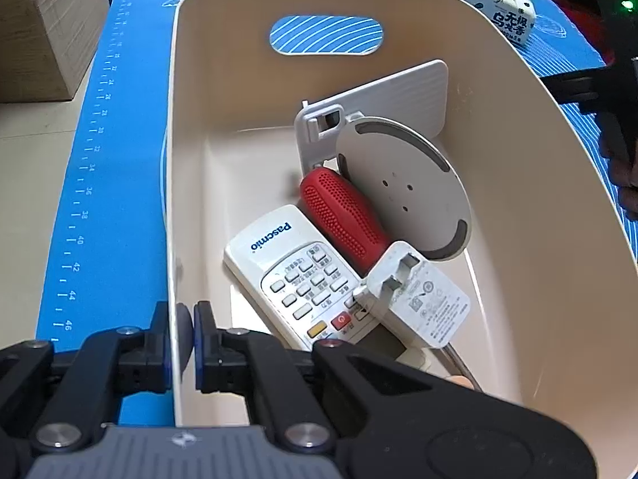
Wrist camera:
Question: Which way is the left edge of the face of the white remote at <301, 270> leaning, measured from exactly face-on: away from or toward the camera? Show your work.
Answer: Normal (right, down, forward): [0.18, -0.47, -0.87]
Result: Toward the camera

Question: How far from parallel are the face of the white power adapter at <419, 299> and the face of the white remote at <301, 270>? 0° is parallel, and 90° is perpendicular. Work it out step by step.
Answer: Normal (right, down, forward): [0.05, -0.20, -0.98]
Other normal: [0.18, -0.47, -0.87]
Result: 18 deg

